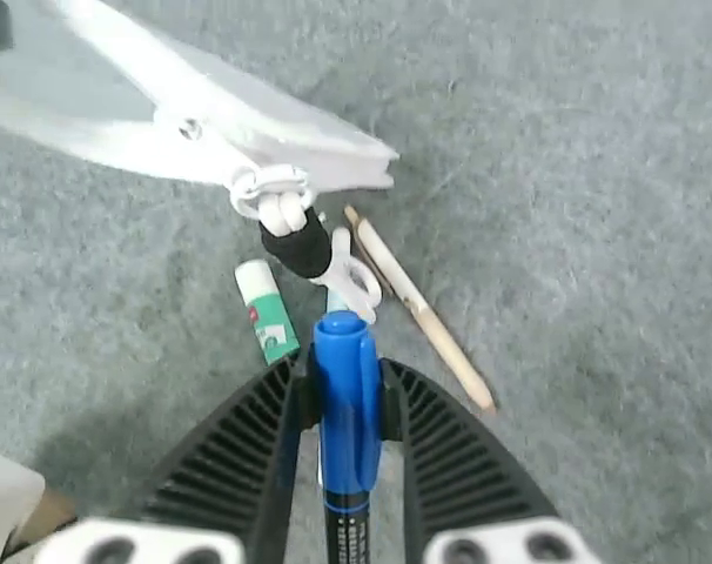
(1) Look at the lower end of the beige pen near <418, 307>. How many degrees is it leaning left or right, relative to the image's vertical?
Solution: Right by 36 deg.
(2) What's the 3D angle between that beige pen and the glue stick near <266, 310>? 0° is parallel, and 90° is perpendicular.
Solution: 13 deg.
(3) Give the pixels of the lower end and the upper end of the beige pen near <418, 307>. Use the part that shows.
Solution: <493, 411> and <346, 206>
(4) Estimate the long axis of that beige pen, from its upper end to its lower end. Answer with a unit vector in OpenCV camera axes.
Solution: x=0.56, y=0.80, z=-0.23
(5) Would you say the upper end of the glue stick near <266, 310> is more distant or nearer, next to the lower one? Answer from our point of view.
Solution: More distant.
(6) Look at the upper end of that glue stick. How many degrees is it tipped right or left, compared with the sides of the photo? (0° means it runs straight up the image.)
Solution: Left by 20 deg.
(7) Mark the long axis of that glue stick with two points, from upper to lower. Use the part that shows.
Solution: <249, 261> and <284, 358>
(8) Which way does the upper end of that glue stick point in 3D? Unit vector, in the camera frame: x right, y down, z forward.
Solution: x=-0.37, y=-0.87, z=0.34
